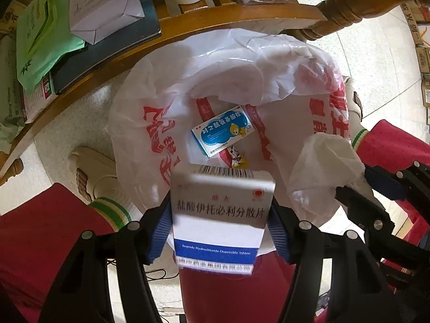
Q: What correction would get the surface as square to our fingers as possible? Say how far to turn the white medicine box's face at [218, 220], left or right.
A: turn it 5° right
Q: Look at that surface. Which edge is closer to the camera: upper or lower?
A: upper
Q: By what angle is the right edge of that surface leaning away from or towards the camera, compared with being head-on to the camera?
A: 5° towards
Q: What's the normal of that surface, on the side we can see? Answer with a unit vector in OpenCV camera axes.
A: [-0.10, 0.15, -0.98]
